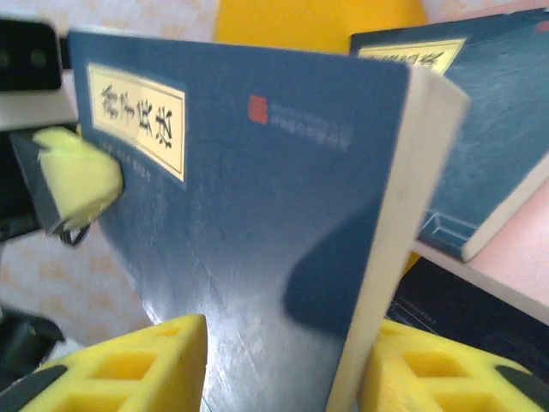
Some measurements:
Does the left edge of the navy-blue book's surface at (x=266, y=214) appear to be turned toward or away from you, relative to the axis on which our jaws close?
away from me
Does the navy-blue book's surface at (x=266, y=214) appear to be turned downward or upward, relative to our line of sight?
downward
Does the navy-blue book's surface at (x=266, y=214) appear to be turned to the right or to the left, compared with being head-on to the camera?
to the left
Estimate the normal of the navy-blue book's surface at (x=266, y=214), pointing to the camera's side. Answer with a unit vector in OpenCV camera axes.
(-0.76, 0.18, -0.62)
